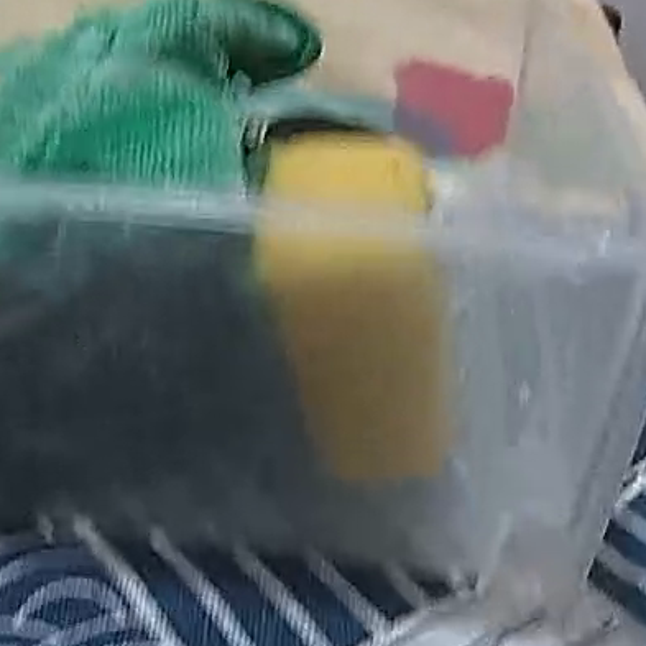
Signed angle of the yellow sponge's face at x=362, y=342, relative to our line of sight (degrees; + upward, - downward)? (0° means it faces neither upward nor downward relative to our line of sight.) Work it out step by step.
Normal (right, down, forward): [-0.12, 0.59, -0.80]
Result: -38
